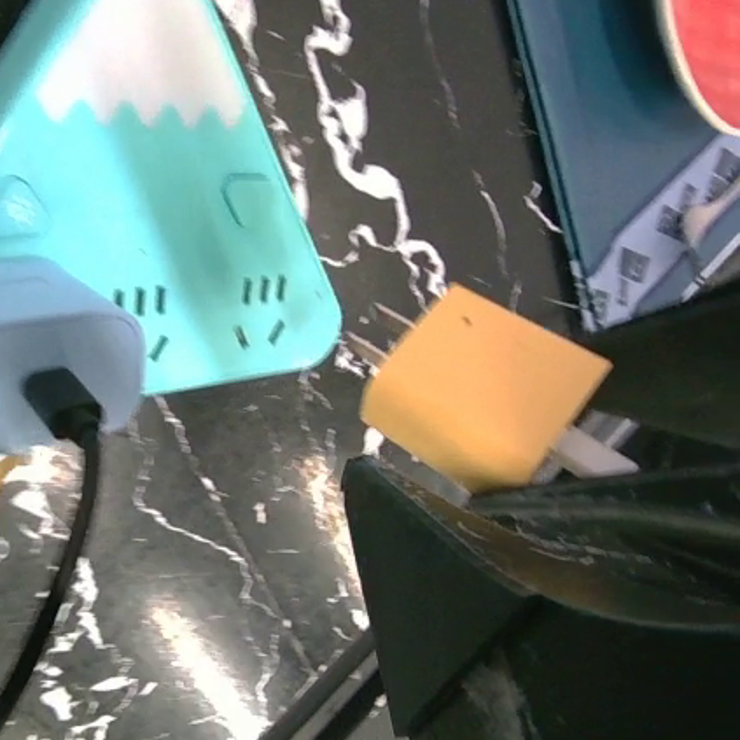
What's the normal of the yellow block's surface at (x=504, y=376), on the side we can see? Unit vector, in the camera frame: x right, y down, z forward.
(0.12, -0.54, -0.83)

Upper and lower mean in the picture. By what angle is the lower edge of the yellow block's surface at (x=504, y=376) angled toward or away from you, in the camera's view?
33° toward me

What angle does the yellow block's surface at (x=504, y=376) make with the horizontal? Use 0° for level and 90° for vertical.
56°

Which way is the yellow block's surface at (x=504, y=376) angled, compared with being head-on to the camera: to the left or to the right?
To the right

